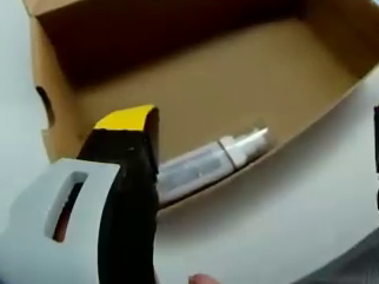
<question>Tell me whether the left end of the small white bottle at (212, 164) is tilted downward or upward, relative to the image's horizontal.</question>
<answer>Down</answer>
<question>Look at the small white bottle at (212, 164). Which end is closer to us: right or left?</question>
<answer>Left</answer>
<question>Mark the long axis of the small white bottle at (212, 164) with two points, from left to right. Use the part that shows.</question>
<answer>(151, 188) and (271, 134)</answer>
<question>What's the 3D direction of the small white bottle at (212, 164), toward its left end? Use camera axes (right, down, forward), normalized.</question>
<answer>[-0.90, 0.41, -0.13]</answer>
